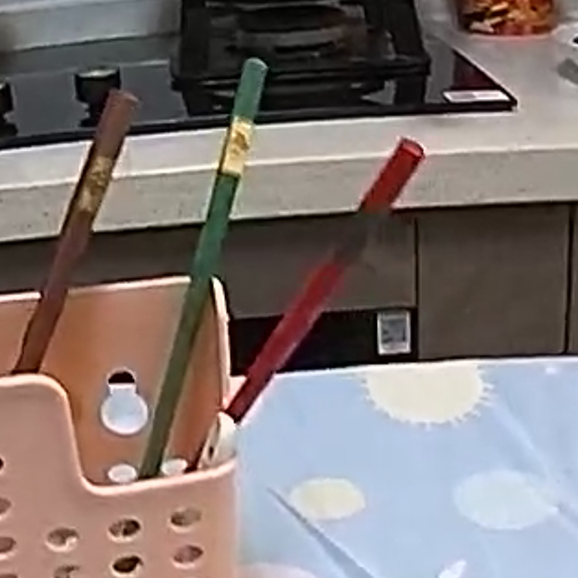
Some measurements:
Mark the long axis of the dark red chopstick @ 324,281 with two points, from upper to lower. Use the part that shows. 416,143 and 229,419
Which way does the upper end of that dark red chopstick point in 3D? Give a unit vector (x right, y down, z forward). [0.49, -0.73, -0.47]
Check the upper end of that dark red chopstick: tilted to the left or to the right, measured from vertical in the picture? Right.
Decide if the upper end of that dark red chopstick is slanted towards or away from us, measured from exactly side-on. Towards.
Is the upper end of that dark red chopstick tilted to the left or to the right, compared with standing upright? Right.
